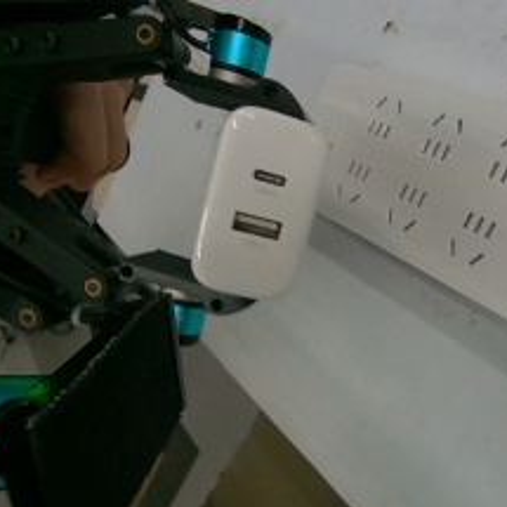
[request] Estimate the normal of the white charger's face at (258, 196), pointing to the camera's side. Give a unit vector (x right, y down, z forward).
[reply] (0.02, 0.14, -0.99)
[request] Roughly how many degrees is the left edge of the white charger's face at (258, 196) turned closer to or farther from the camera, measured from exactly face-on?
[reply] 2 degrees closer to the camera
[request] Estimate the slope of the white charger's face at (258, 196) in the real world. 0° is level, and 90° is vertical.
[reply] 57 degrees
